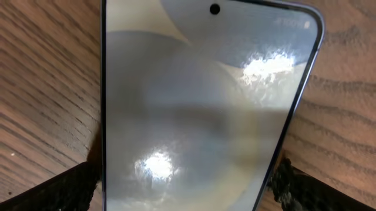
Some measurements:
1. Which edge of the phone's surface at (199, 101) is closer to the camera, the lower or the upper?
upper
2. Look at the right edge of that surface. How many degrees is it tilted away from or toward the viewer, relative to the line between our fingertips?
0°
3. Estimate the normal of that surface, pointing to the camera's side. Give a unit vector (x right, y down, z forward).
[-0.01, 0.35, -0.94]
